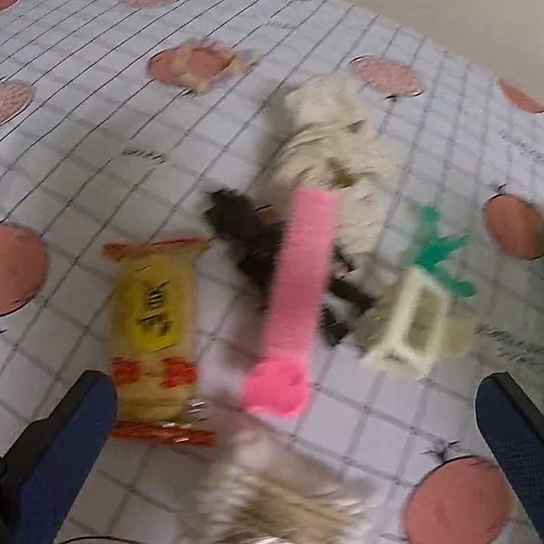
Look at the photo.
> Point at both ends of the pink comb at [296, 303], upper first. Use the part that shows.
[317, 189] and [273, 417]
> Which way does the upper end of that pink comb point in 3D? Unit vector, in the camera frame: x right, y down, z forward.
[0.20, -0.95, 0.24]
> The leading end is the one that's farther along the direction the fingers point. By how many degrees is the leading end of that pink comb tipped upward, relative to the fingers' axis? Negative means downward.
57
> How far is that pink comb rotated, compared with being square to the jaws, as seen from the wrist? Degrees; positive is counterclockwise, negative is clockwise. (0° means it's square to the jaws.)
-13
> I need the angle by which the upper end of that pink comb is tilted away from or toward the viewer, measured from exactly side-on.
Away from the viewer by 12 deg.
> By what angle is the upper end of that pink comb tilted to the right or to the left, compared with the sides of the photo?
To the right by 11 deg.
